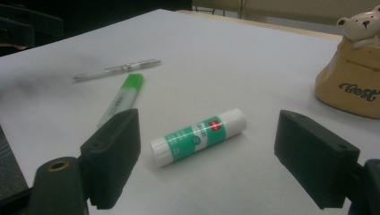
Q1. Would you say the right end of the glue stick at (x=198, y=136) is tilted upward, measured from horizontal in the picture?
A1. yes

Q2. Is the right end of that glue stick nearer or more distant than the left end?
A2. more distant

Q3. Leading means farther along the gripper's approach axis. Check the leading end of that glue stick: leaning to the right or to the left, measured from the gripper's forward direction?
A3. to the right

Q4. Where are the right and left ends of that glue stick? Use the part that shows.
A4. (x=243, y=117) and (x=153, y=156)

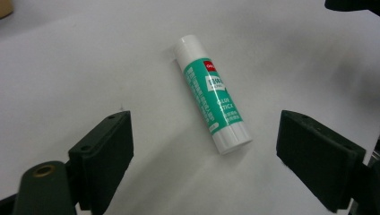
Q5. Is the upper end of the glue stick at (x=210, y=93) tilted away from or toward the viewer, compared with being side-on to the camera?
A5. away from the viewer

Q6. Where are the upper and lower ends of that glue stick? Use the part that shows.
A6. (x=181, y=37) and (x=238, y=148)

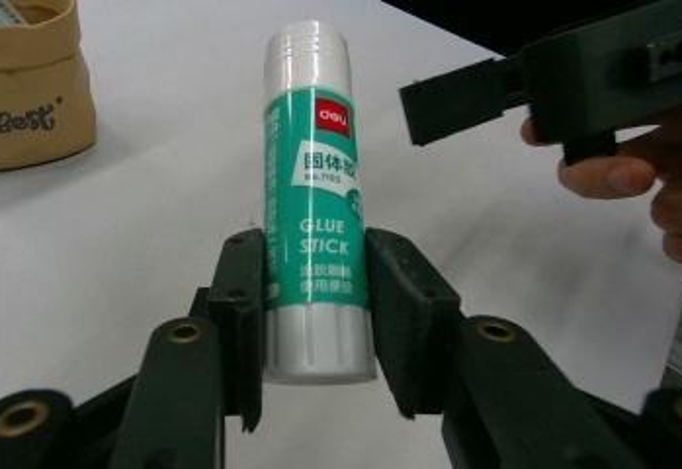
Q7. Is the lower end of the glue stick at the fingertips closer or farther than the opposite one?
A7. closer

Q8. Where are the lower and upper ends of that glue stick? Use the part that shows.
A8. (x=323, y=383) and (x=303, y=22)

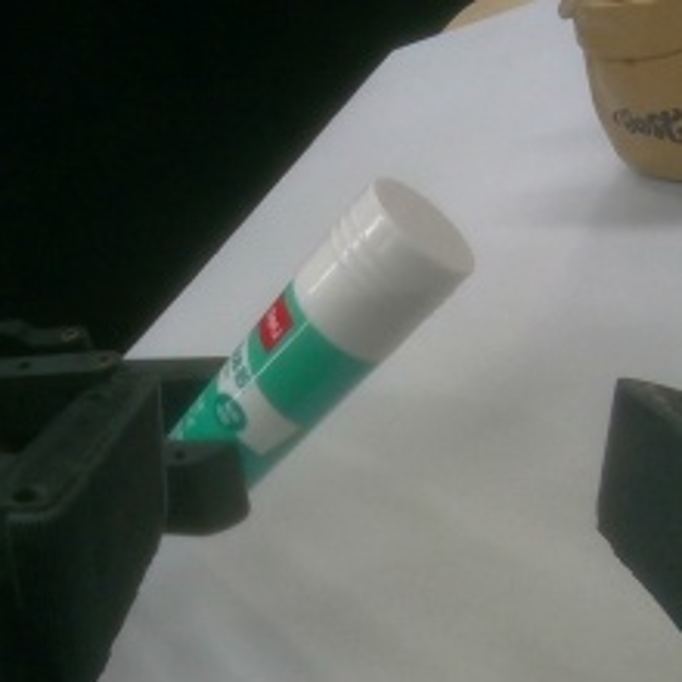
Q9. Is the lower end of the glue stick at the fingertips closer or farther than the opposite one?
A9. farther

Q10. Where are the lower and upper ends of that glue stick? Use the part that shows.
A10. (x=206, y=466) and (x=435, y=208)

